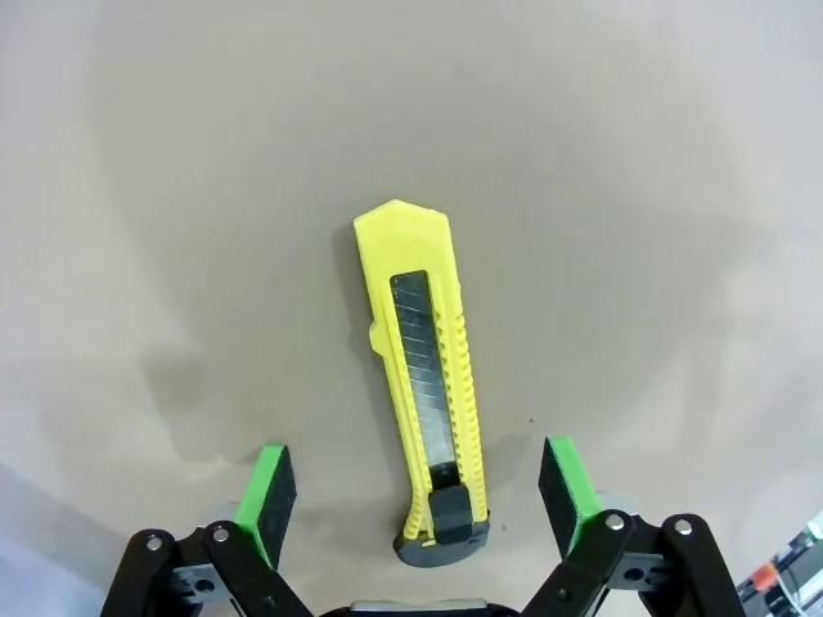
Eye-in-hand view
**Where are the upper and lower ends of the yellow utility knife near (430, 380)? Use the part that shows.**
(396, 200) and (463, 561)

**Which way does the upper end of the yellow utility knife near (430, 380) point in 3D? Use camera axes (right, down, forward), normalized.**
x=-0.17, y=-0.88, z=-0.44

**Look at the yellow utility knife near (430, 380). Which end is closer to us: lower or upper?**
Upper

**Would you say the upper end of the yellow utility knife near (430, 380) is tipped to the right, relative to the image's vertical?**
No

